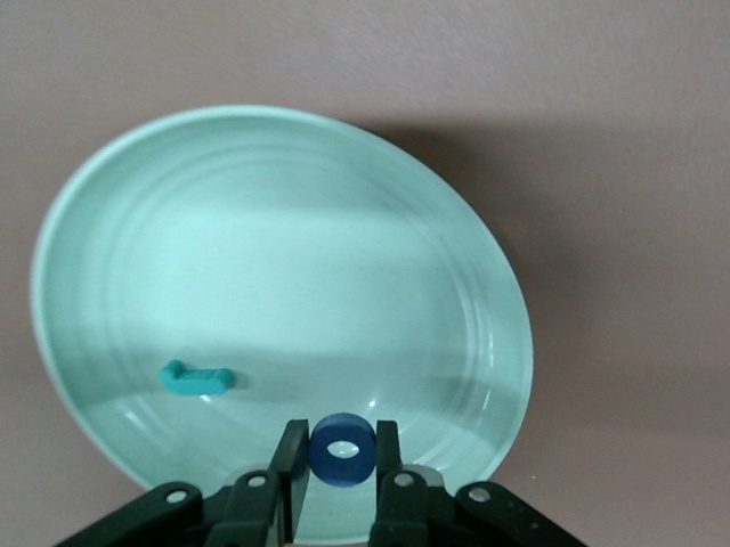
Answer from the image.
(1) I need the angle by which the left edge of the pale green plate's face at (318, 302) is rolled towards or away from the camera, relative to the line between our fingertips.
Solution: 7 degrees away
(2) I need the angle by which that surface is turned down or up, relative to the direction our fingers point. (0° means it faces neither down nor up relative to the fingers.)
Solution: 17 degrees down
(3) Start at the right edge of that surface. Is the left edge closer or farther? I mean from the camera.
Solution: Farther
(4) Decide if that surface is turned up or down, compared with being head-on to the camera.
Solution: Down
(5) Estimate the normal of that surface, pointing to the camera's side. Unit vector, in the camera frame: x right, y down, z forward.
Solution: x=-0.12, y=0.37, z=-0.92
